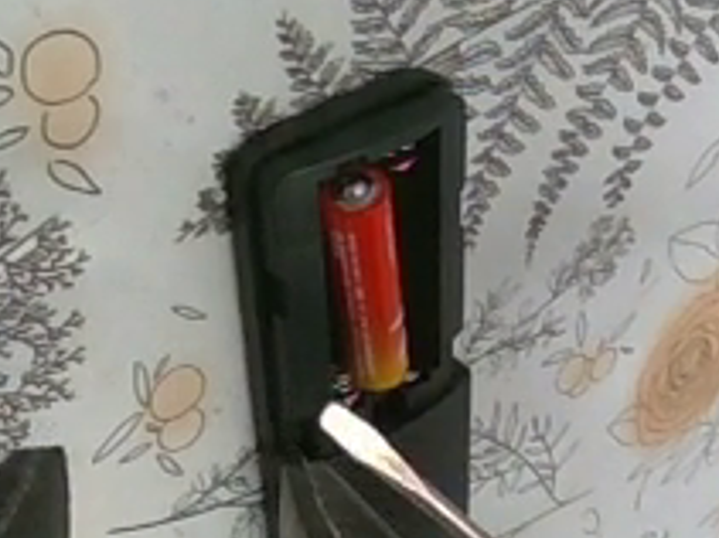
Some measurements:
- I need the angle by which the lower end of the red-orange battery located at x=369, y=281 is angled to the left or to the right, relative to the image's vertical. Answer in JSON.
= {"direction": "right", "degrees": 8}
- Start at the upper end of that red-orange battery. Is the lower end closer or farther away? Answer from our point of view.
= farther away
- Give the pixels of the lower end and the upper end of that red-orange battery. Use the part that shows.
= x=383, y=392 and x=354, y=170
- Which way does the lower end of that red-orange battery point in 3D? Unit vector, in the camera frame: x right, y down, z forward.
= (0.11, 0.77, 0.63)
